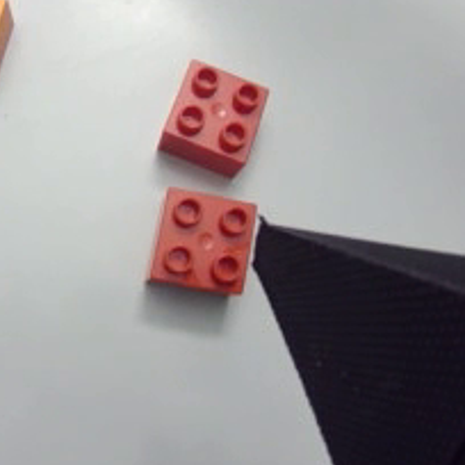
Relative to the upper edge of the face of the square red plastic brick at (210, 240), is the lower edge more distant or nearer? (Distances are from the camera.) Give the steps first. Normal (right, down, forward): [0.30, -0.16, -0.94]
Result: nearer
